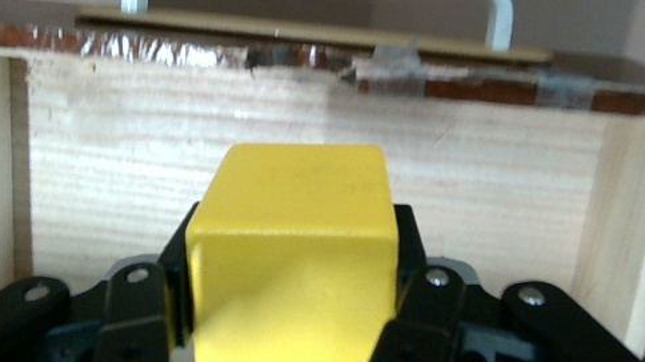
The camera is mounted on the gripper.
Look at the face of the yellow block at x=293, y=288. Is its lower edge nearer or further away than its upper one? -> Further away.
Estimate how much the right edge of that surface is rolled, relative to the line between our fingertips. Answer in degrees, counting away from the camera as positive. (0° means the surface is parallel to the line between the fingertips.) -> -1
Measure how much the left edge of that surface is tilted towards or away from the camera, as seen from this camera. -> 5° away from the camera.
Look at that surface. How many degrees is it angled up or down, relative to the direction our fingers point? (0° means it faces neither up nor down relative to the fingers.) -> 5° down.
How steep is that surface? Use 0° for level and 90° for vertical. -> 4°.
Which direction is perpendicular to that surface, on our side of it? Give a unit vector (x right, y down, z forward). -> (-0.03, 0.44, -0.90)
